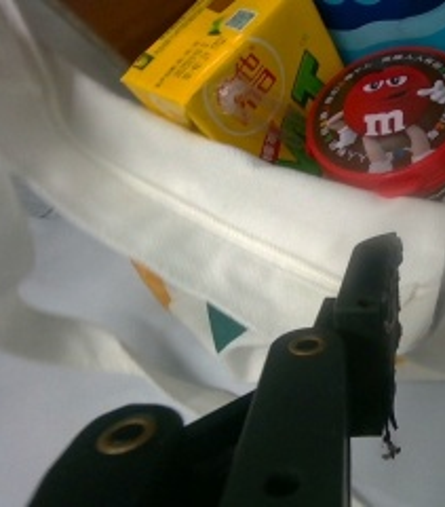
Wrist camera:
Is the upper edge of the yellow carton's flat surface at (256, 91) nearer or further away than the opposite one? Nearer.
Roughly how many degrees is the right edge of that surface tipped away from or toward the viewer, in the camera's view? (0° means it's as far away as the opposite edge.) 37° away from the viewer.
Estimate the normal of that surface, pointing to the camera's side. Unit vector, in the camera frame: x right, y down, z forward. x=0.55, y=0.43, z=-0.71
